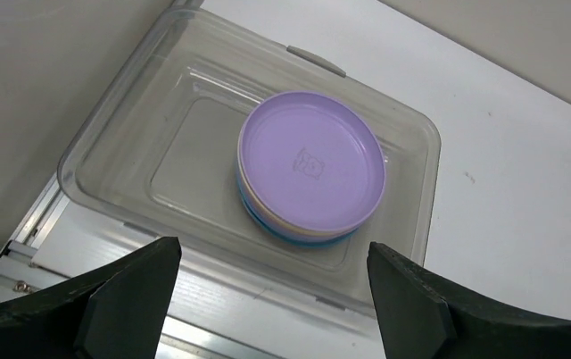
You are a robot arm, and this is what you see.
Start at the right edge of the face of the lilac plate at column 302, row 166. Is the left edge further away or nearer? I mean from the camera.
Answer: Nearer.
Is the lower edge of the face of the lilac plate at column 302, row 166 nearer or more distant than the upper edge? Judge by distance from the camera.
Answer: Nearer.
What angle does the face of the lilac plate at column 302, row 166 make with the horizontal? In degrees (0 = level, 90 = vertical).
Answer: 6°.
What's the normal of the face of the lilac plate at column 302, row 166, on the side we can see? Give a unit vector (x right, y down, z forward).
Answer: [0.27, -0.49, -0.83]
